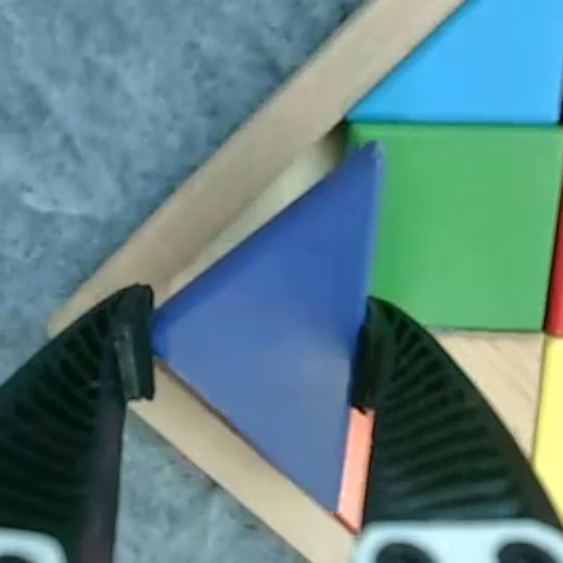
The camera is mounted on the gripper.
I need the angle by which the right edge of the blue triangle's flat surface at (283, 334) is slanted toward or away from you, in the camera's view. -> 2° away from me
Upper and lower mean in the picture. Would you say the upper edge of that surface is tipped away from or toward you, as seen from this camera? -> toward me
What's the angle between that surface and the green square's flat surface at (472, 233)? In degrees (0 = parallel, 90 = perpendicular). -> 3°
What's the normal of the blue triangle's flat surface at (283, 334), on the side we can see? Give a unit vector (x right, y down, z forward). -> [0.03, 0.40, -0.92]
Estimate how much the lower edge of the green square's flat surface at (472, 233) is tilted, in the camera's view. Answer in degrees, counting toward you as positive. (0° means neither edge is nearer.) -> -17
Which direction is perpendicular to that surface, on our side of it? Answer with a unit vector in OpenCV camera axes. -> [0.04, 0.35, -0.94]
